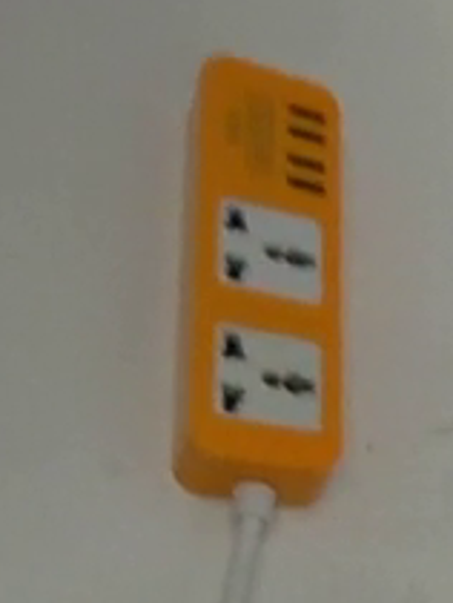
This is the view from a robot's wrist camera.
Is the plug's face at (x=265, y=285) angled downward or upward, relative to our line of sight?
Up.

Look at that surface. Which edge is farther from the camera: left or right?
Right.

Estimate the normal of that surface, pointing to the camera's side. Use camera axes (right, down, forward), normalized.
[0.19, -0.52, -0.83]

